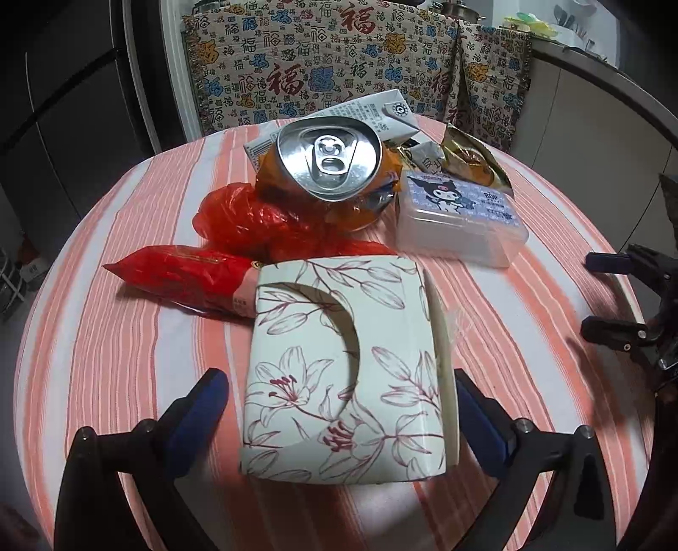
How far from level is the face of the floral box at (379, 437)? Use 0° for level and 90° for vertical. 12°
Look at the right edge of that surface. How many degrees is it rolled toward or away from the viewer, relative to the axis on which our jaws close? toward the viewer by 12°
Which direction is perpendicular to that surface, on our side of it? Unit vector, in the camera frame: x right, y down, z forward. x=-0.18, y=-0.55, z=-0.81
